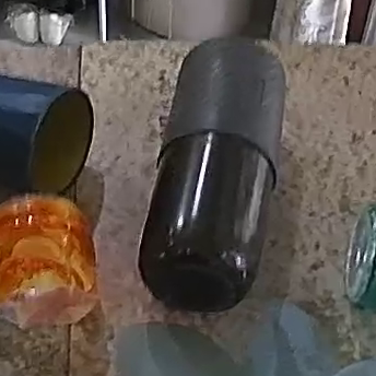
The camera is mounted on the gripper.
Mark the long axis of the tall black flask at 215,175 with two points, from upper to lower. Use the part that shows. 233,36 and 193,313
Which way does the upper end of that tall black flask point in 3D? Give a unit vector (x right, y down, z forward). (0.14, -0.83, 0.55)
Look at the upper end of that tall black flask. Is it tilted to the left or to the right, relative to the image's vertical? right
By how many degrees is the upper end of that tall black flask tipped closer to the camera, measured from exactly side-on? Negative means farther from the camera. -36
